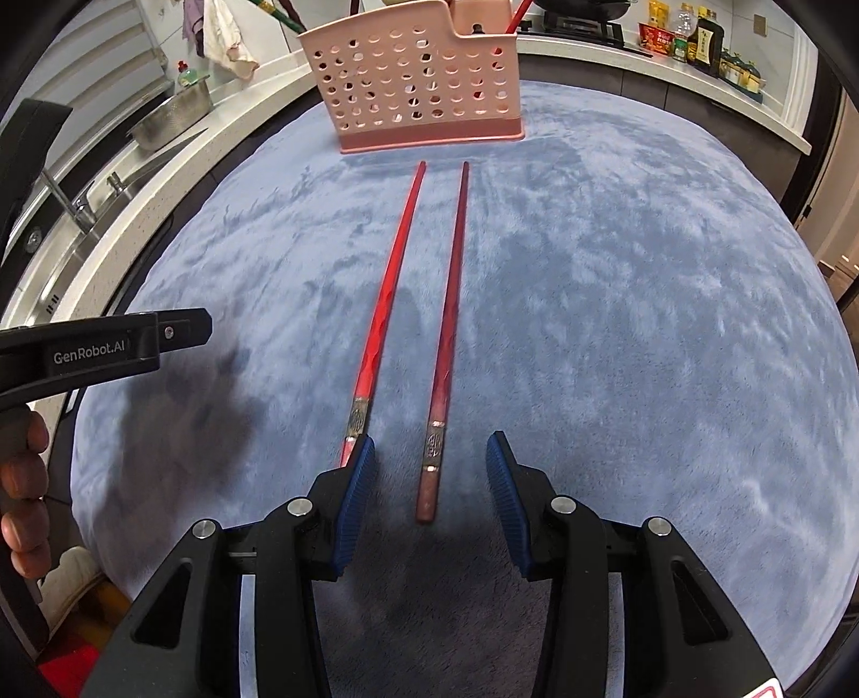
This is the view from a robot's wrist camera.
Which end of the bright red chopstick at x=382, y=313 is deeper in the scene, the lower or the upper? The upper end
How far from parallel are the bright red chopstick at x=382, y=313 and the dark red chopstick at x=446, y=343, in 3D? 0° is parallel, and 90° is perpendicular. 1 deg
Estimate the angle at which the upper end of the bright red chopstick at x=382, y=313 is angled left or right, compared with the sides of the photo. 13 deg right
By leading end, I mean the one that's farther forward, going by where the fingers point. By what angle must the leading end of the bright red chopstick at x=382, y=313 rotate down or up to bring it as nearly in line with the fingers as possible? Turn it 47 deg down
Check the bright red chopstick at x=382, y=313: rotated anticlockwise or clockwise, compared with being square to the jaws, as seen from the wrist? Clockwise
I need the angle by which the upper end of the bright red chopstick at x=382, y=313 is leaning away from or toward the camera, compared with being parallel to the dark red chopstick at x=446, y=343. 1 deg away from the camera
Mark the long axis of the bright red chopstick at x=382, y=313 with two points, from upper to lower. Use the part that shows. x=423, y=161 and x=350, y=467
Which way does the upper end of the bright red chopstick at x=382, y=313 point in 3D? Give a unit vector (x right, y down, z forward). x=0.11, y=-0.86, z=0.50
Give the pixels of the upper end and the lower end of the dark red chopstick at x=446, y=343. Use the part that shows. x=466, y=162 and x=423, y=524
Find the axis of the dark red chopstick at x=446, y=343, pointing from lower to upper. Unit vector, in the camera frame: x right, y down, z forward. x=0.13, y=-0.86, z=0.49
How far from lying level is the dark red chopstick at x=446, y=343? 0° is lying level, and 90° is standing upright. 0 deg
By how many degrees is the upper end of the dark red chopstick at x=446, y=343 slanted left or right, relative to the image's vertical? 7 deg right
